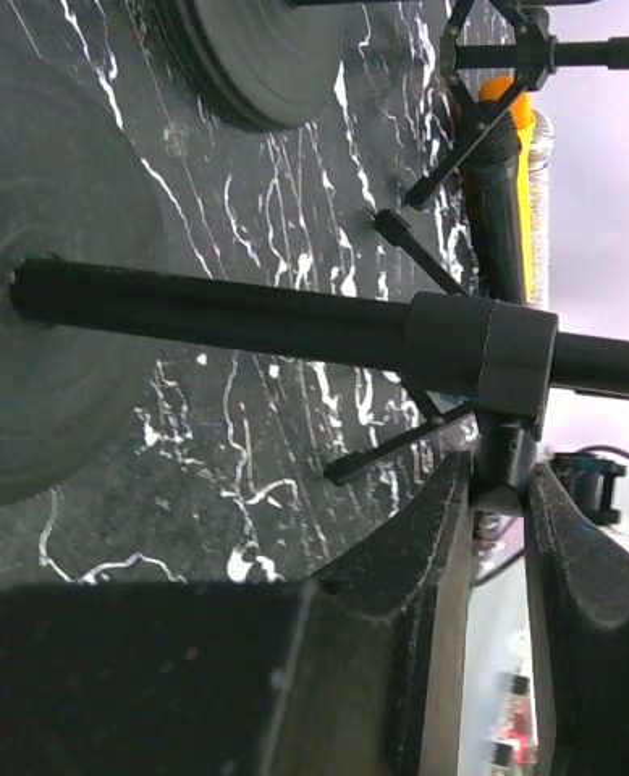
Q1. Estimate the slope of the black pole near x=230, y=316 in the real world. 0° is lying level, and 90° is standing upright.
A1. 85°.

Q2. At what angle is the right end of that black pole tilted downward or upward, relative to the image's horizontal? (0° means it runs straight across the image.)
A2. 8° down.

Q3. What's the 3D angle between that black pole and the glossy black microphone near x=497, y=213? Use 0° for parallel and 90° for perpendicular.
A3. 89°.

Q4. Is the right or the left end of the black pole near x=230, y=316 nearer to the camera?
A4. Right.

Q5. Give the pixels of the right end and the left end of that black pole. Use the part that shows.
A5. x=406, y=341 and x=10, y=285

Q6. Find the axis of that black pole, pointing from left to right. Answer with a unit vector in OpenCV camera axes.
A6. [0.89, 0.14, -0.44]

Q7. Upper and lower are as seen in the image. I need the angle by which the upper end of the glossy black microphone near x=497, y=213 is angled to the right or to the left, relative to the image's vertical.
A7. 4° left.

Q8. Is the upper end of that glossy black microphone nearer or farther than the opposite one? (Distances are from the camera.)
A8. Nearer.

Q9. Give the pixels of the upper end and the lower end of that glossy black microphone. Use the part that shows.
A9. x=489, y=113 and x=503, y=306

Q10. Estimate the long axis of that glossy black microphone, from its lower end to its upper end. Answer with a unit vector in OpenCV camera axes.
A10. [-0.29, -0.53, -0.80]

